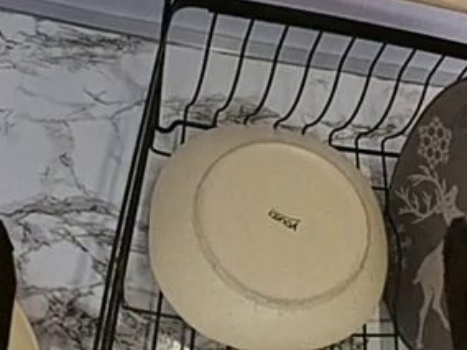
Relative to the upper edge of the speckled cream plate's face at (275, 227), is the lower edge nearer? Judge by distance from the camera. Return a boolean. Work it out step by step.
Normal (right, down, forward): x=0.19, y=-0.44, z=-0.88
Result: true
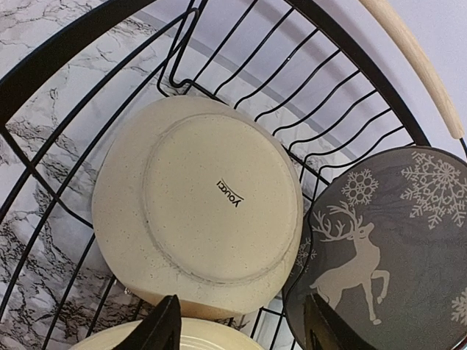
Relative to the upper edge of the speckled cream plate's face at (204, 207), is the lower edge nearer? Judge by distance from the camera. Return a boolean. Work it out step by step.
Normal (right, down, forward): x=0.47, y=-0.30, z=-0.83
Result: true
